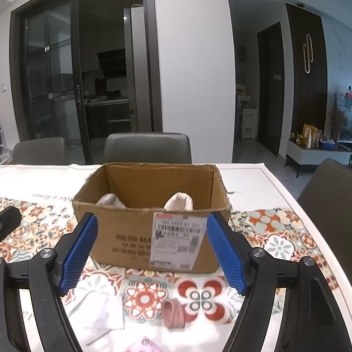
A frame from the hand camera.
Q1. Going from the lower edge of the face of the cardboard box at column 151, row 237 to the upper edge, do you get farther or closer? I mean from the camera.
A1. closer

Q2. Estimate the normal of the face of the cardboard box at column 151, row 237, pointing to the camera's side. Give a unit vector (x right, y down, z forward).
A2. [-0.05, 0.47, -0.88]

